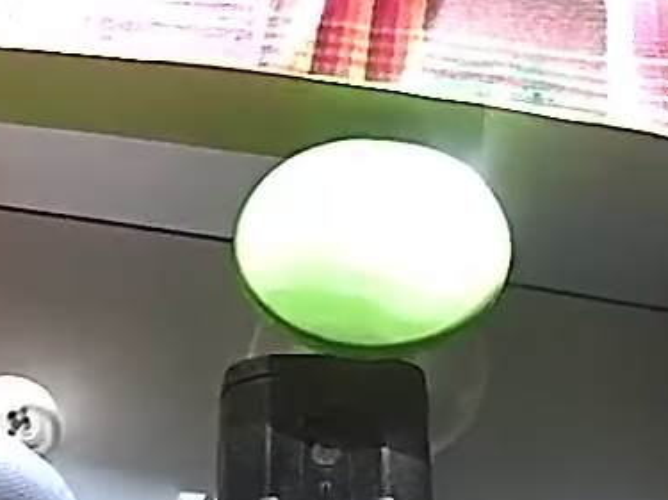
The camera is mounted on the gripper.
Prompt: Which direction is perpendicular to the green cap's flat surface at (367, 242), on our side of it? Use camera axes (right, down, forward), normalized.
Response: [-0.03, -0.62, -0.79]

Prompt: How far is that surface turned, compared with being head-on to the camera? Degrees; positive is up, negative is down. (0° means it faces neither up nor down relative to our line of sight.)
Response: 38

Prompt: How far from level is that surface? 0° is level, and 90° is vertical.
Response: 4°

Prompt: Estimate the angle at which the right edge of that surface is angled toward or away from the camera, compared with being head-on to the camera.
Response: 1° toward

